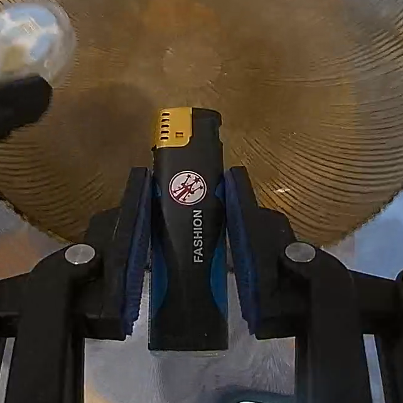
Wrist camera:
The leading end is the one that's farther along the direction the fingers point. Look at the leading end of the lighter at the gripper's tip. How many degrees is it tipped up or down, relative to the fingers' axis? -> 39° up
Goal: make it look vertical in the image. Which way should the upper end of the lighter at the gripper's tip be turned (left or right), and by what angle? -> turn it 1° right
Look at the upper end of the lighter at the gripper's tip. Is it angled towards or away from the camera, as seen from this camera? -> away
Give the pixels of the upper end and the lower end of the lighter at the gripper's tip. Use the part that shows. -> 187,107 and 189,352
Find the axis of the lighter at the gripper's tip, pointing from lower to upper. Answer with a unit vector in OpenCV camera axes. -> [-0.03, -0.95, 0.31]
